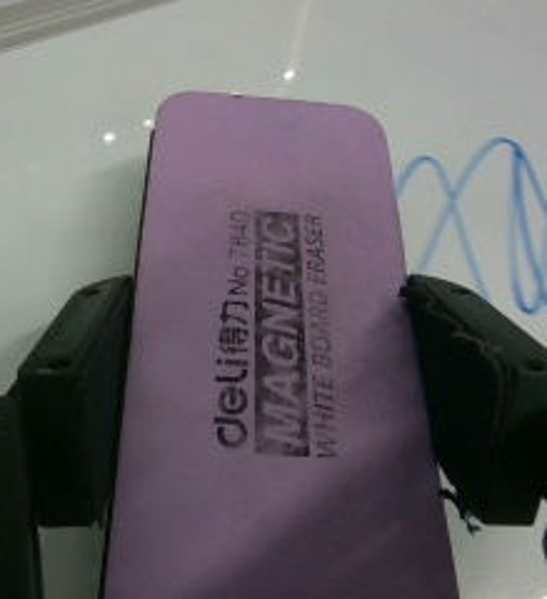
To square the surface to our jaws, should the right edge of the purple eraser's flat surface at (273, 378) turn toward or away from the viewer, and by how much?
turn it 5° toward the viewer
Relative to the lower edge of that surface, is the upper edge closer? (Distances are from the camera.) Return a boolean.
false
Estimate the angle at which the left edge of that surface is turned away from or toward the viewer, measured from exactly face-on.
11° toward the viewer
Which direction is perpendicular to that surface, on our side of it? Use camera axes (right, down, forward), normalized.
x=0.17, y=-0.45, z=-0.88
